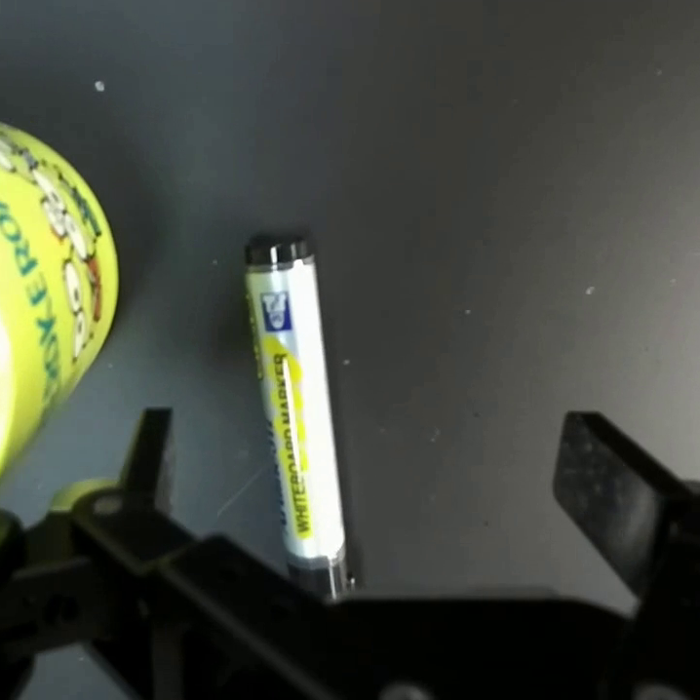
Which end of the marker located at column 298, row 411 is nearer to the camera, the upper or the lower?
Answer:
upper
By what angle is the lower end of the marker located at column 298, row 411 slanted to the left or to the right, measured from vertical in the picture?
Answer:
8 degrees right
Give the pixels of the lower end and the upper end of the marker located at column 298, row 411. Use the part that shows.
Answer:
column 324, row 598 and column 273, row 233
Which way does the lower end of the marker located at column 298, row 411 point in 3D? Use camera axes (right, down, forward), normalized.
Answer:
(0.11, 0.95, 0.29)
